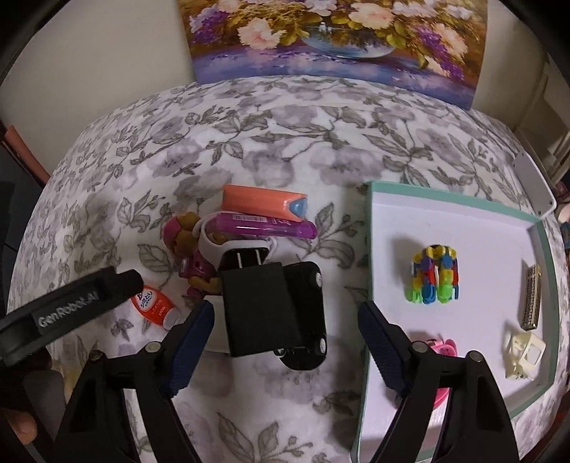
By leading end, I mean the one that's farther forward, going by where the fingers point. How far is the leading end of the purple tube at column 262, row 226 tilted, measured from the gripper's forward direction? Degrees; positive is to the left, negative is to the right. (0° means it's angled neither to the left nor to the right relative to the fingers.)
-75
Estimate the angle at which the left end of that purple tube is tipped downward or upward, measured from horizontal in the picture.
6° up
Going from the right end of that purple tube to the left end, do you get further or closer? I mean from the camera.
closer
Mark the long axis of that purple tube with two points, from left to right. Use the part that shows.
column 206, row 221 and column 317, row 233
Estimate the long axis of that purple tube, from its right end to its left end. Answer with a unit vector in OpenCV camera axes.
[-0.95, -0.11, -0.30]
